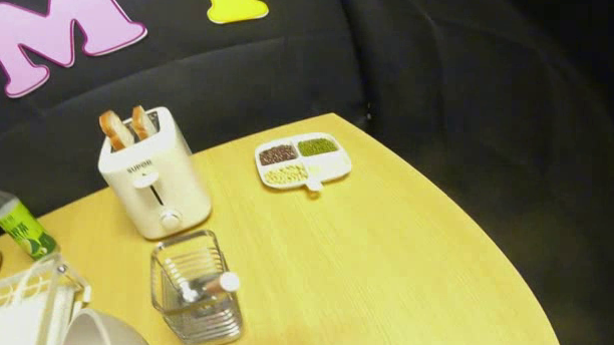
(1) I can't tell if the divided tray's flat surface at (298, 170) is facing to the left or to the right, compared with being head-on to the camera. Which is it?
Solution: left
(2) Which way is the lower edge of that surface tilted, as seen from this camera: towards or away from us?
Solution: towards
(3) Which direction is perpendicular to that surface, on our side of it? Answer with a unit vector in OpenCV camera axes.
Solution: (-0.14, -0.80, -0.58)
